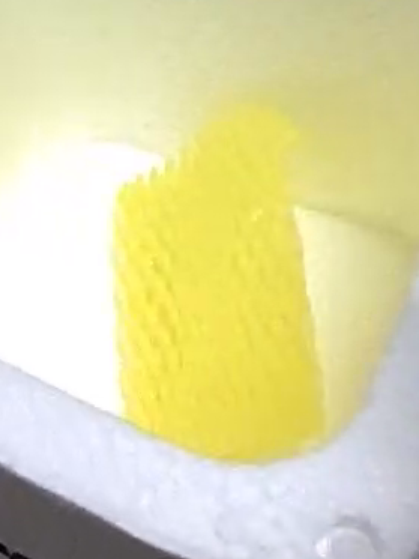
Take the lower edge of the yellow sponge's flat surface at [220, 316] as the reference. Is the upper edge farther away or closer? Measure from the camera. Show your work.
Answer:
Normal (right, down, forward): [-0.10, -0.35, -0.93]
Result: Farther away.
